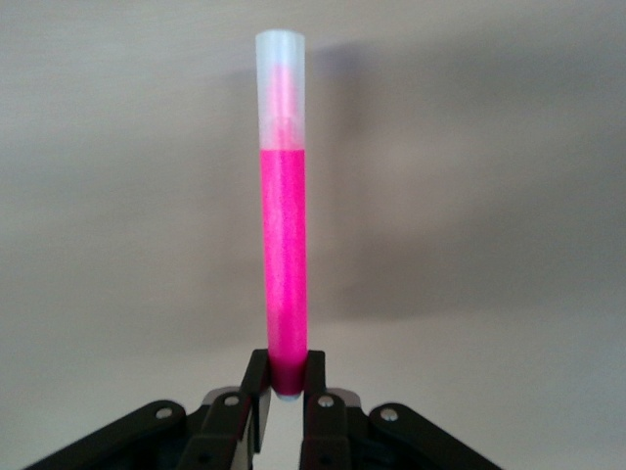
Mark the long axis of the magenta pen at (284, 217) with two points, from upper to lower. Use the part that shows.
(279, 30) and (289, 396)
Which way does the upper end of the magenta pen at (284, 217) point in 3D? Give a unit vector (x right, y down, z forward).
x=-0.01, y=-0.97, z=-0.23
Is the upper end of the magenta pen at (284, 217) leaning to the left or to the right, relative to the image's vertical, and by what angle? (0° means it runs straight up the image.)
left by 2°
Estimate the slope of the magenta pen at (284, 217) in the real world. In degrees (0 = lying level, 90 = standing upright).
12°
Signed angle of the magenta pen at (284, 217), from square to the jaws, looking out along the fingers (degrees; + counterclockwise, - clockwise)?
0
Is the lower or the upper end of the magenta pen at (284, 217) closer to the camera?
upper
